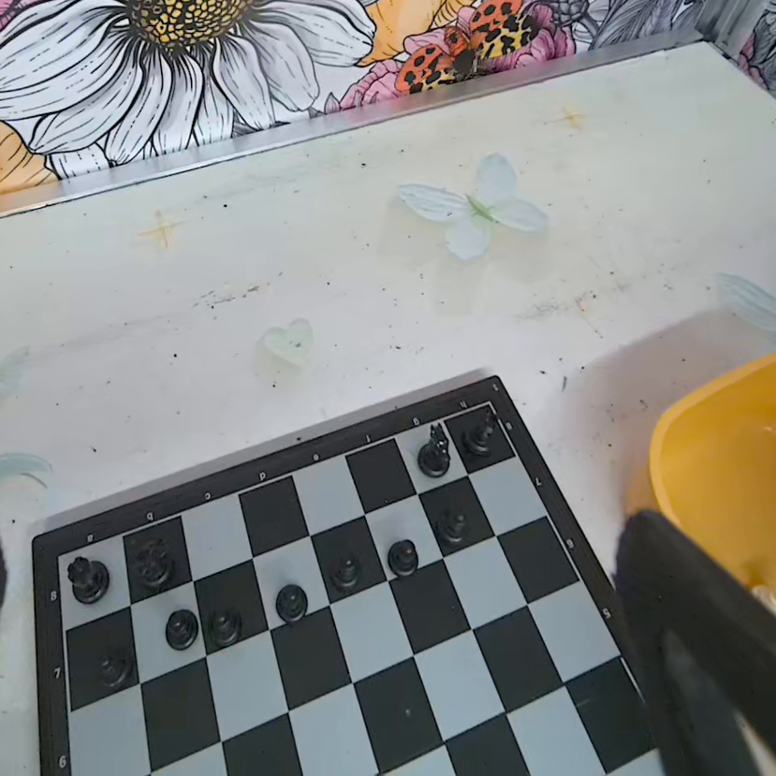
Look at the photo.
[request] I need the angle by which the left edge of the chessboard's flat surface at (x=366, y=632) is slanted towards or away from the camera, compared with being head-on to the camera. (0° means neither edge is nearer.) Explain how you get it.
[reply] Normal (right, down, forward): (0.11, -0.45, -0.89)
Result: Towards the camera by 5 degrees
